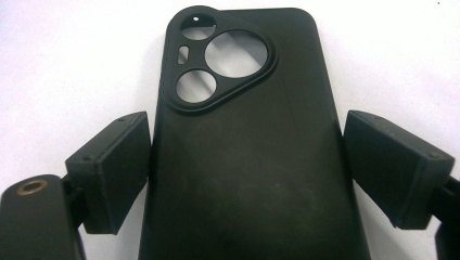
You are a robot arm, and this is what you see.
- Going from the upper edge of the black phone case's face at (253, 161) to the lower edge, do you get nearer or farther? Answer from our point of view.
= nearer
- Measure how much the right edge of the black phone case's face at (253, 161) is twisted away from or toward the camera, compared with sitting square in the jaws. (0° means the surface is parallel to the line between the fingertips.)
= 1 deg toward
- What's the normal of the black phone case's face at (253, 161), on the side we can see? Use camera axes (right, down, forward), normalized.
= (0.00, -0.41, -0.91)
